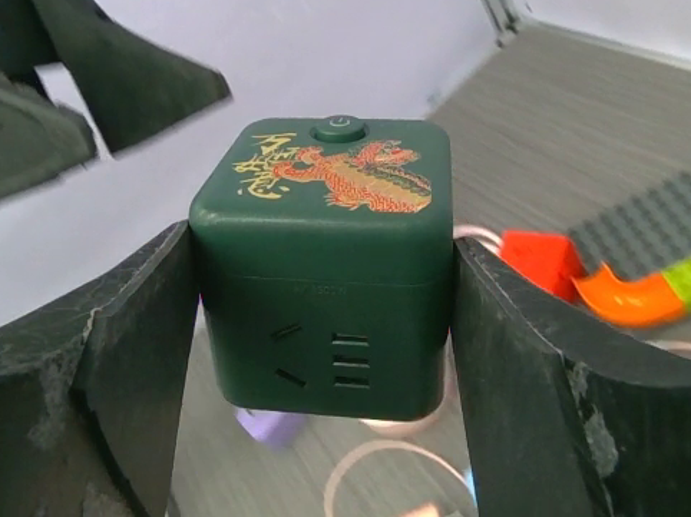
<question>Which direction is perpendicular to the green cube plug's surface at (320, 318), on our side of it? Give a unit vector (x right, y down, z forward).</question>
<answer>[-0.15, 0.55, -0.82]</answer>
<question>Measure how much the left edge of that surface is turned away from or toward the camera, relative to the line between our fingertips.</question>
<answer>away by 9 degrees</answer>
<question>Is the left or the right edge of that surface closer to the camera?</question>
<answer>right</answer>
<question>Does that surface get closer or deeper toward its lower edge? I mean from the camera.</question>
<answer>deeper</answer>
